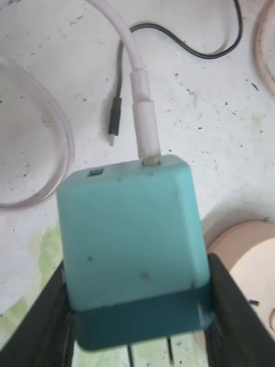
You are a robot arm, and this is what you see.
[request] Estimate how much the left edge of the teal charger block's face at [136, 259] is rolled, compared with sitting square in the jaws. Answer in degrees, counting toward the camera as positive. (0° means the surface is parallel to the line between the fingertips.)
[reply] 1
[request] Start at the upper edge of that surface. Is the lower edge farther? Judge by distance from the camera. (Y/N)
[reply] Y
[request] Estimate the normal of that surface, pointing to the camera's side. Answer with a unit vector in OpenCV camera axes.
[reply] x=0.02, y=0.20, z=-0.98
